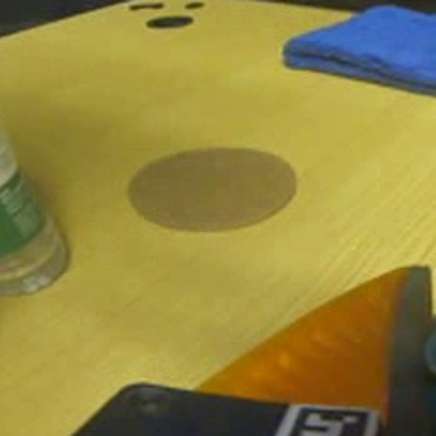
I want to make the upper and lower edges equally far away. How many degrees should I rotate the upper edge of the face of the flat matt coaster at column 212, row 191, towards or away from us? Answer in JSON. {"turn": "towards", "degrees": 57}
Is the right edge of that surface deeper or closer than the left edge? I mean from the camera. Closer.
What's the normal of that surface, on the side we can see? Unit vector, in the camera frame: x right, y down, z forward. x=-0.14, y=-0.81, z=-0.57
